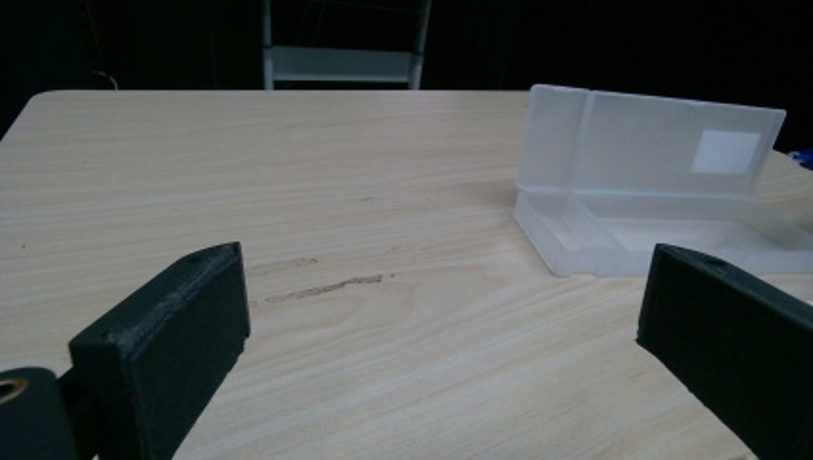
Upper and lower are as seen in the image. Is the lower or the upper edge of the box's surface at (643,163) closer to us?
the upper edge
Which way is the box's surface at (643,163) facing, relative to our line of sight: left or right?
right
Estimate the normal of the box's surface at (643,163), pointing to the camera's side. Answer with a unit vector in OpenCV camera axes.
x=0.18, y=0.40, z=-0.90
